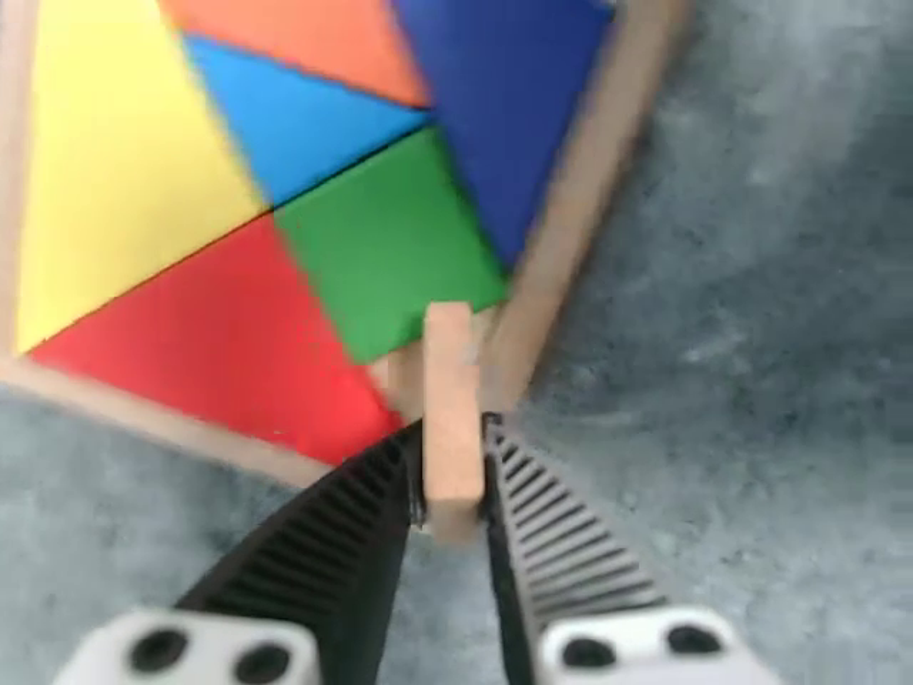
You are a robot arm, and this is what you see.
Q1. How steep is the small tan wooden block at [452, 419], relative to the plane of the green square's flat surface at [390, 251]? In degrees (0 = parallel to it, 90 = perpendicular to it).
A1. 42 degrees

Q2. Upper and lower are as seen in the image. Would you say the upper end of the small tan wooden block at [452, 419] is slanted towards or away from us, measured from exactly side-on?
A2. away from us

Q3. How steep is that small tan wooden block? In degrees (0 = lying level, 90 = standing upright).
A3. 42 degrees

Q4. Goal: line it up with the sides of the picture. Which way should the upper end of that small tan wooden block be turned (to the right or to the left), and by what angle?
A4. turn it 2 degrees to the right

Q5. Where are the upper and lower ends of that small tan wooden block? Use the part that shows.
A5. [448, 302] and [456, 541]

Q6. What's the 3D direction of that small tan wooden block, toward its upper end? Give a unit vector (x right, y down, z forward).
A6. [-0.03, -0.92, 0.39]

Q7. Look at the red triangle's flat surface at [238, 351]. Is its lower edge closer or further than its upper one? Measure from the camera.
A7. further

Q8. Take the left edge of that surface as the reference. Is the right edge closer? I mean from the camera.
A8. yep

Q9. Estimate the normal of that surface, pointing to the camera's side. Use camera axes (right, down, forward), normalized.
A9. [-0.16, 0.35, -0.92]

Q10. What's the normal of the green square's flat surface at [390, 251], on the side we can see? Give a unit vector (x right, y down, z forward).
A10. [-0.15, 0.34, -0.93]

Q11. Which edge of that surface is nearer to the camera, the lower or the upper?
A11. the upper edge

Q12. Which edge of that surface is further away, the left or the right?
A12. the left edge

